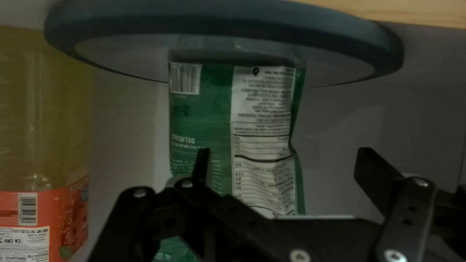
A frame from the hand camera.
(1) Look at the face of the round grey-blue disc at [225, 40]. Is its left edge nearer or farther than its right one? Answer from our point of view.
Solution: farther
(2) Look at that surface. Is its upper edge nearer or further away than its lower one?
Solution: nearer
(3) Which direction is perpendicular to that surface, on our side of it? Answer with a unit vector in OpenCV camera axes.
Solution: (-0.08, 1.00, 0.05)
